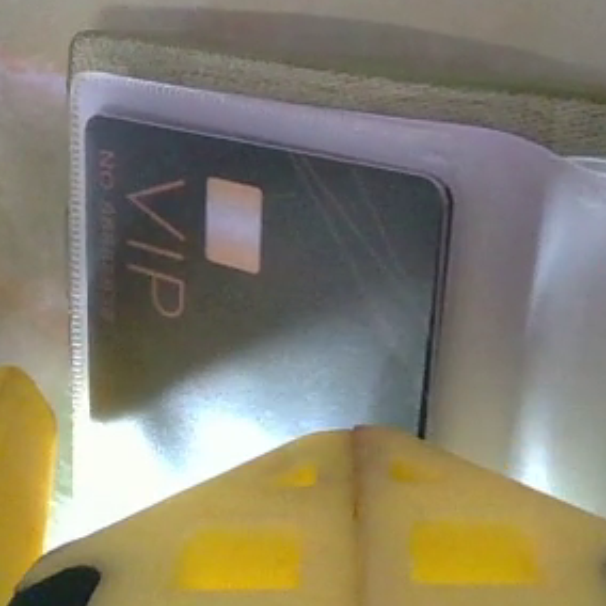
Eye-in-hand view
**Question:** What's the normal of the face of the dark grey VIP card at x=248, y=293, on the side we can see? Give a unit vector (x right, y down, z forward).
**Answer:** x=-0.58, y=0.35, z=-0.74

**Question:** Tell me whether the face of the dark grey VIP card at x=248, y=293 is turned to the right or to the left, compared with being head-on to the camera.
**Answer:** Left

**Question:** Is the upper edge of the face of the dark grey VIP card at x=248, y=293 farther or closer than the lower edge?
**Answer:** Closer

